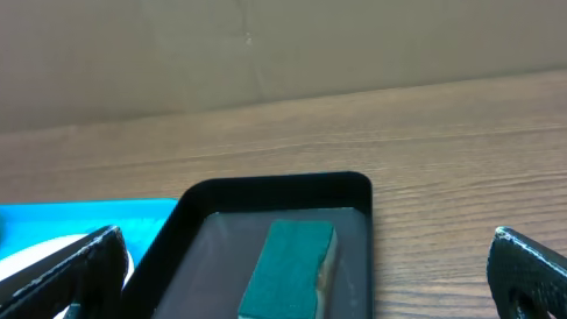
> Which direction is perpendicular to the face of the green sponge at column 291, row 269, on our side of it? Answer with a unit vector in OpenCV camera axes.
(-0.19, -0.83, -0.53)
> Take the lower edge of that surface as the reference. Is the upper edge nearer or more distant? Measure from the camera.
more distant
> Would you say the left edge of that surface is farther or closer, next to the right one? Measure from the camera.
farther
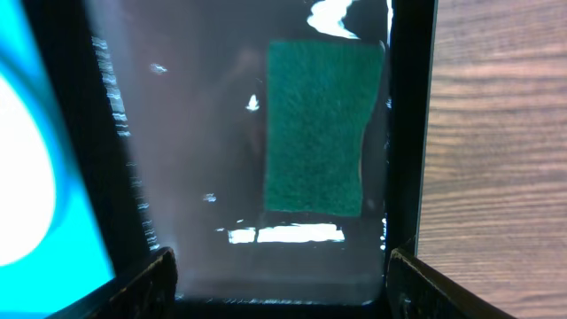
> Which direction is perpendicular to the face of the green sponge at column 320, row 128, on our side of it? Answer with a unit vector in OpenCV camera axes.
(-0.11, 0.35, -0.93)
